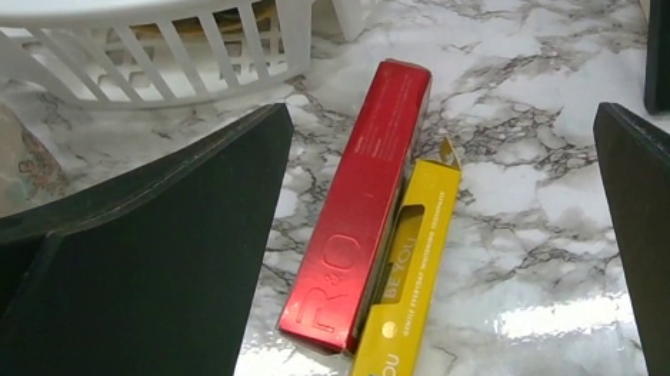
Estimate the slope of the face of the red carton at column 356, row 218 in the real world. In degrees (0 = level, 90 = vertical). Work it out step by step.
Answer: Normal (right, down, forward): (-0.07, -0.32, -0.94)
Up: (-0.06, -0.34, -0.94)
Result: 1°
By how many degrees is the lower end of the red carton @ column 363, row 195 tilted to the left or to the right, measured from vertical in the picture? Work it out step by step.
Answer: Ends: lower column 314, row 348; upper column 406, row 62
Result: 18° left
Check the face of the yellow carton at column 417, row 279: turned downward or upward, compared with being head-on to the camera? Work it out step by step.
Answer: Normal (right, down, forward): (-0.07, -0.33, -0.94)
Result: up
